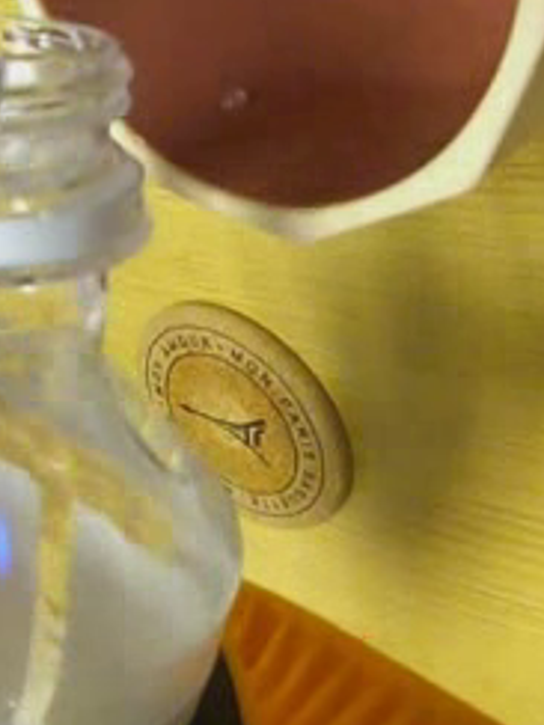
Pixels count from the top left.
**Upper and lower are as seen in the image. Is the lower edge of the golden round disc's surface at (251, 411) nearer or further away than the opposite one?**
further away

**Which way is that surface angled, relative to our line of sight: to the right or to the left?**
to the left

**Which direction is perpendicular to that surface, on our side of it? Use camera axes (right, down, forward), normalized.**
[-0.68, 0.42, -0.61]

